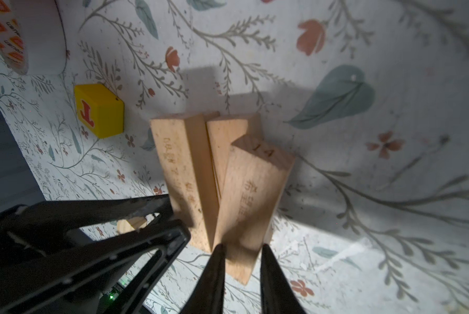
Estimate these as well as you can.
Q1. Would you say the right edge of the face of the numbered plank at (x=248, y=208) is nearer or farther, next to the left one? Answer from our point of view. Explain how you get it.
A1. Normal (right, down, forward): x=-0.51, y=0.36, z=-0.79
Result: Nearer

